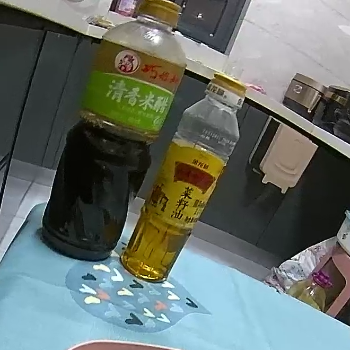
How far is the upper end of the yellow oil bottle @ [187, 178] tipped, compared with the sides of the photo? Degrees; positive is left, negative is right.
-26
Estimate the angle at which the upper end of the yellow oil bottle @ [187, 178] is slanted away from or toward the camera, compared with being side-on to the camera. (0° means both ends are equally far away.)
Toward by 11 degrees
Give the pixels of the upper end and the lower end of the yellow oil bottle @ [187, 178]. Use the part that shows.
[234, 79] and [138, 278]
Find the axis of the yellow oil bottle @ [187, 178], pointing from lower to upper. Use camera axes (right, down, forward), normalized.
x=0.42, y=-0.89, z=-0.19
